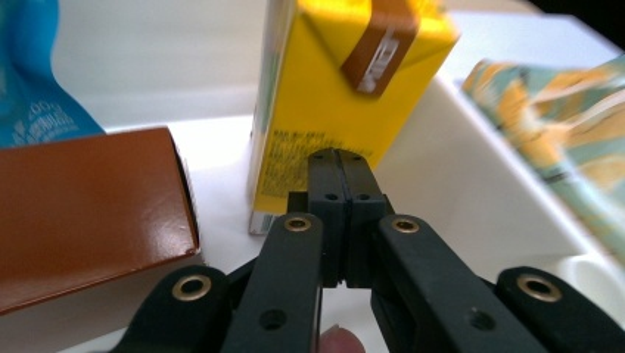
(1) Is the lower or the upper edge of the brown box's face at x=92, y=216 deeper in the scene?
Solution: upper
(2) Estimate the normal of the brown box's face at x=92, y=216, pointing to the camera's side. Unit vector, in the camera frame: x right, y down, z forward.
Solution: x=0.22, y=-0.53, z=-0.82
